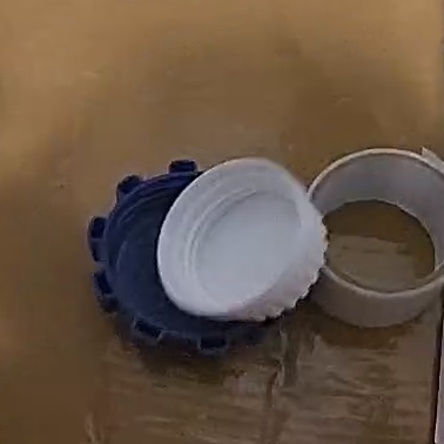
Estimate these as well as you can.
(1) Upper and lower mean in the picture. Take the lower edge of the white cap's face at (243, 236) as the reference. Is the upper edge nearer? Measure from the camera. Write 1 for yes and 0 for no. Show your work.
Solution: Normal (right, down, forward): (-0.15, -0.22, -0.96)
Result: 0
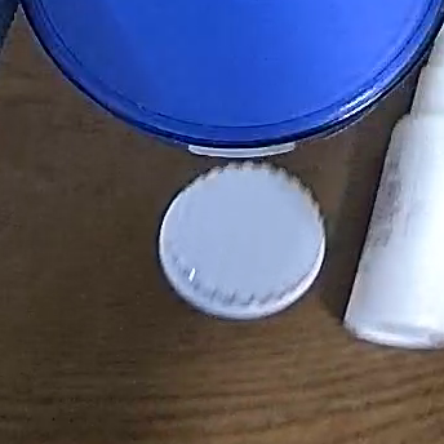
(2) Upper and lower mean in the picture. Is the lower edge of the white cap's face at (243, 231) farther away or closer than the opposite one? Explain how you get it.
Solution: Normal (right, down, forward): (0.07, -0.23, -0.97)
Result: Closer.
